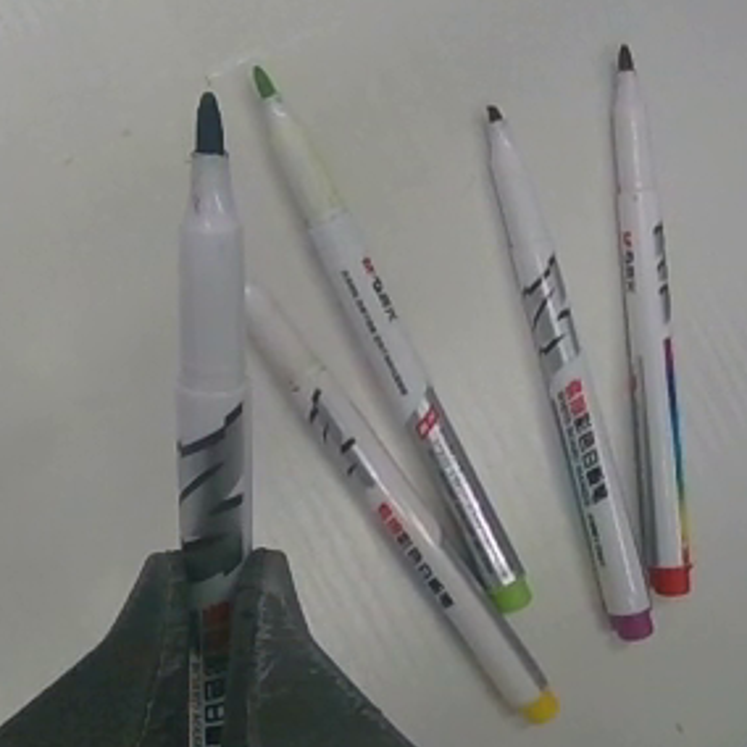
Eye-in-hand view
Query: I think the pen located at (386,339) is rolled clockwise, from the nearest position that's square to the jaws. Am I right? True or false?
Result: false
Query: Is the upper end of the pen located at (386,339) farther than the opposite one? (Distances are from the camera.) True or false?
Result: false
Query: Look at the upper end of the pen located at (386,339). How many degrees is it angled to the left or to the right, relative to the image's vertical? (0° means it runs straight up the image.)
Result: to the left by 26 deg
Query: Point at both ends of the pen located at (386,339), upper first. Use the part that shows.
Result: (251,69) and (520,608)
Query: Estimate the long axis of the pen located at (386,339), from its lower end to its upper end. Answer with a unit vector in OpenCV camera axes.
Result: [-0.44, -0.88, -0.16]
